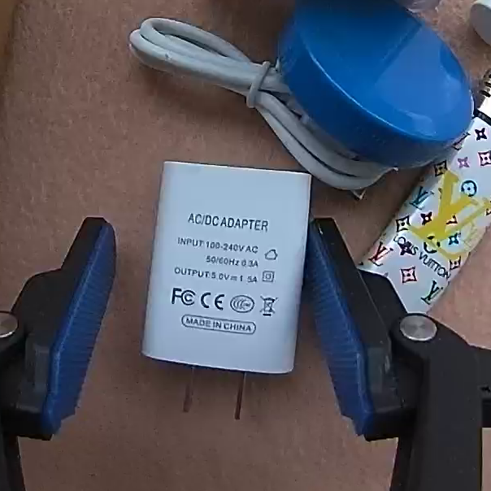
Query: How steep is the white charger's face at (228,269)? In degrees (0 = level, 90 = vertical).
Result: 6°.
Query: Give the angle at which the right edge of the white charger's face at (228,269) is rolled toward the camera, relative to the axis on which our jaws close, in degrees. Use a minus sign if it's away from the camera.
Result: 4
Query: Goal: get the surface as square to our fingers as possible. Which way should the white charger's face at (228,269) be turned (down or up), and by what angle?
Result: Turn it down by 31°.
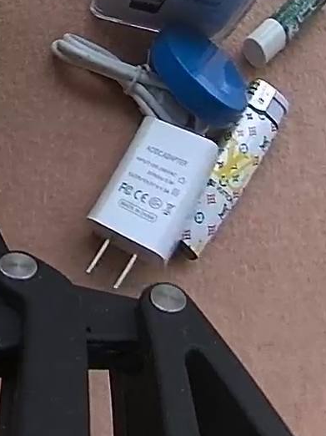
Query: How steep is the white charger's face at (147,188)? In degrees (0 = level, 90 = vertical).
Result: 24°.
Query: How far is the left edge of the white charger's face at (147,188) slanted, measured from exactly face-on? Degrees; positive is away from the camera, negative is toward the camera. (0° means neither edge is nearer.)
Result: 3
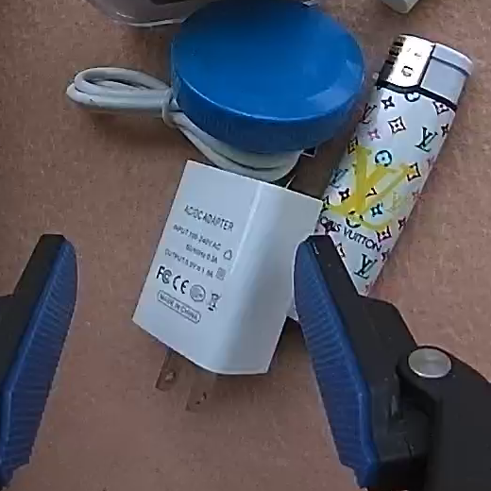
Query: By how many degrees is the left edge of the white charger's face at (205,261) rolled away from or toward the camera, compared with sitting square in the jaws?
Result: Away from the camera by 45°.
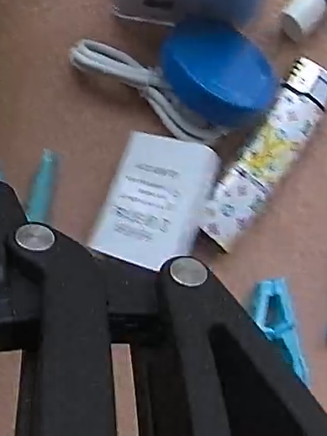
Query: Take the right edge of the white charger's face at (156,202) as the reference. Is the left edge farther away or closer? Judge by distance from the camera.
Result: Farther away.
